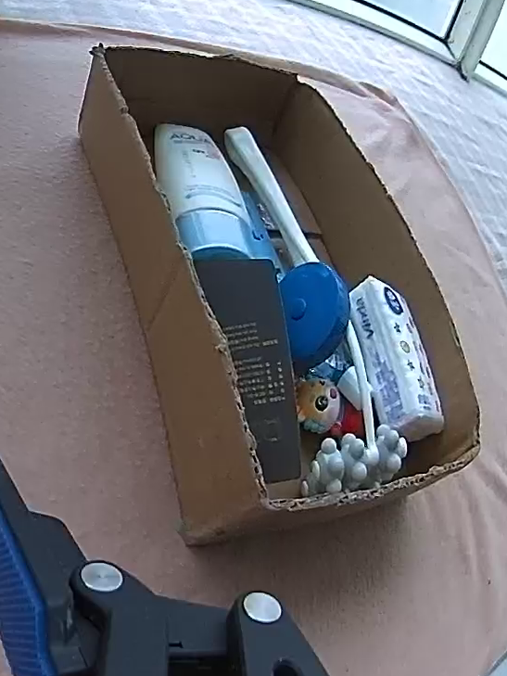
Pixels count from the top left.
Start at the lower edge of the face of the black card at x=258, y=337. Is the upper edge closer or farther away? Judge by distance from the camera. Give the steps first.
Normal (right, down, forward): x=0.24, y=-0.19, z=-0.95
Result: farther away
